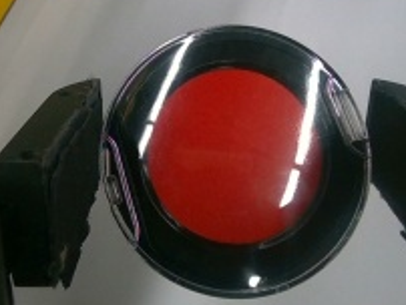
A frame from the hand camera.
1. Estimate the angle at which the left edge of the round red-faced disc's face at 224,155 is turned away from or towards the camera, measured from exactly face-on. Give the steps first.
Normal (right, down, forward): x=0.04, y=-0.14, z=-0.99
Result: 5° towards
